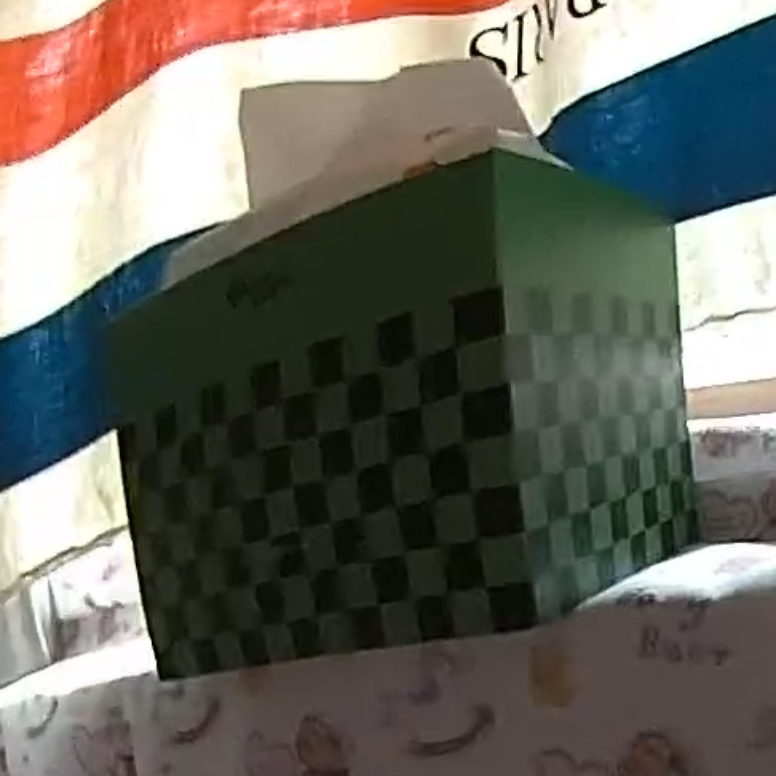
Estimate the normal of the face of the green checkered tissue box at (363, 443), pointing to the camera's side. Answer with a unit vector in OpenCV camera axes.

x=-0.61, y=0.05, z=-0.79

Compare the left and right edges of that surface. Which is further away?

Left

